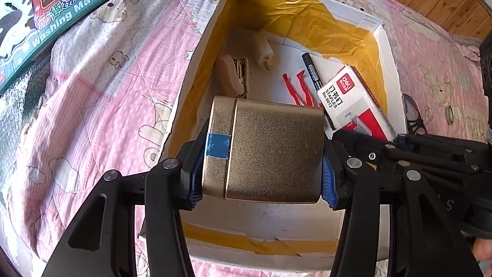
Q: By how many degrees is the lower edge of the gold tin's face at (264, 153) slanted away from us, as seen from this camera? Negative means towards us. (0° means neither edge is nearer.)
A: -2
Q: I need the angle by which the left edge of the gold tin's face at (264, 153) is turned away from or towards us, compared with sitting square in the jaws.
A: 7° towards
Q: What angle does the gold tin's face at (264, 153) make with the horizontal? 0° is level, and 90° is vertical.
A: 8°
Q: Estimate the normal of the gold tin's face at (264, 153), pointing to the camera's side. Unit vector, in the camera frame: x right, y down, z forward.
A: (0.06, -0.10, -0.99)
